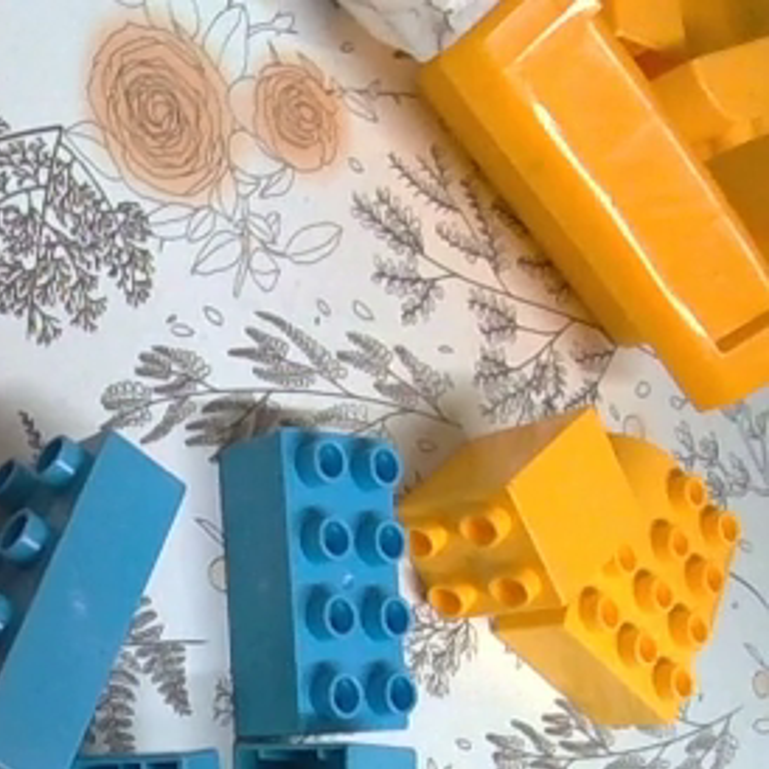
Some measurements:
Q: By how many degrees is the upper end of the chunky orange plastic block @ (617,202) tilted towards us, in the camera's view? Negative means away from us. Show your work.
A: Ends: upper (486,12); lower (748,393)
Axis, lower to upper (right, down, forward): x=-0.56, y=-0.69, z=-0.45
Result: 27
